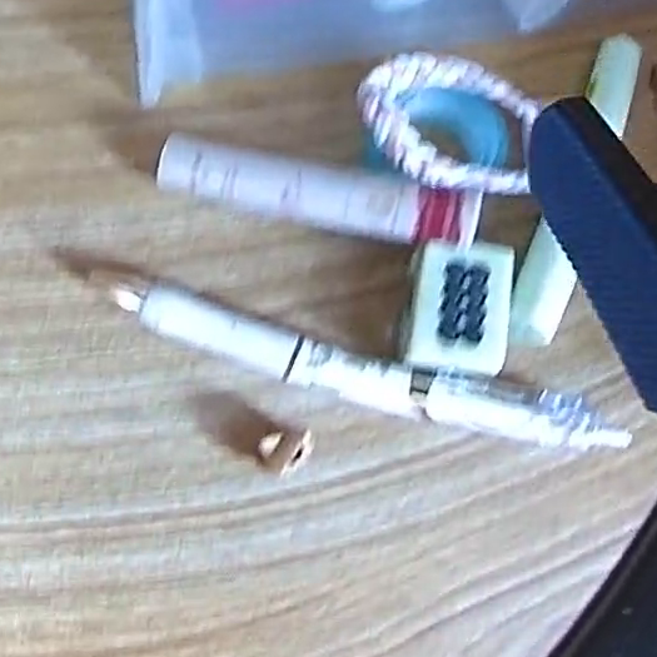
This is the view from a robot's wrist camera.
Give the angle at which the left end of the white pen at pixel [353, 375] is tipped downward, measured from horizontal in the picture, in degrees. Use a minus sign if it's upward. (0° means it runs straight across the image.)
-16
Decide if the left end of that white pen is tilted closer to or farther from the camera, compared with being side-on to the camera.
Closer to the camera.
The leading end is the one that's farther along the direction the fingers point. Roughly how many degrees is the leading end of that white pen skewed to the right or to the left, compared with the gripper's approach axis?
To the left by 72 degrees.
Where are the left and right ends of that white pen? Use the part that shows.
[84, 277] and [632, 433]
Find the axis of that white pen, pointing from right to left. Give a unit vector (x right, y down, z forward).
[-0.94, -0.32, -0.09]
